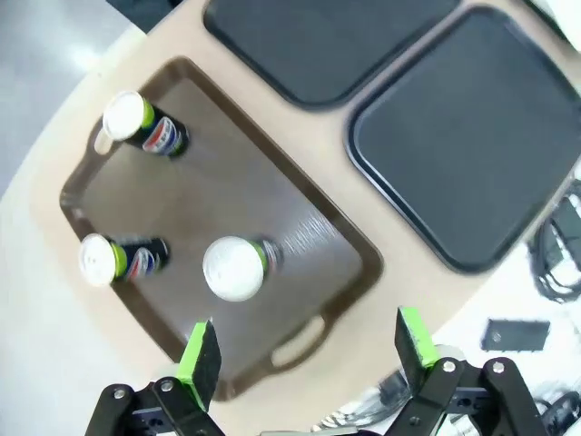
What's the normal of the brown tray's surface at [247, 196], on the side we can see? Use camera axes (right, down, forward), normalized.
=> (-0.12, 0.00, -0.99)
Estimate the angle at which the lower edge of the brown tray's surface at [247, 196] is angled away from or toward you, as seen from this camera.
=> 4° toward
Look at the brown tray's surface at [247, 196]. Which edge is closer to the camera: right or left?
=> right
